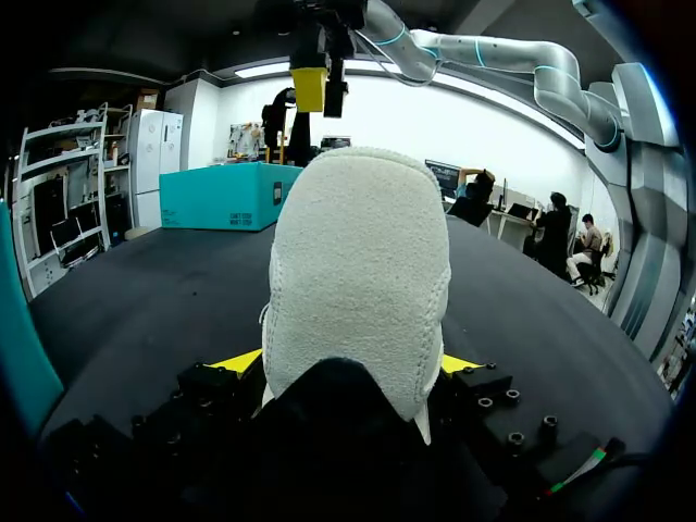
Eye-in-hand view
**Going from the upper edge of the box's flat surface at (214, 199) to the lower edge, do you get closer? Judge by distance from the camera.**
No

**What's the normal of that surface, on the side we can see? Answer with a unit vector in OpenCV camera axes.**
[-0.06, 0.36, -0.93]

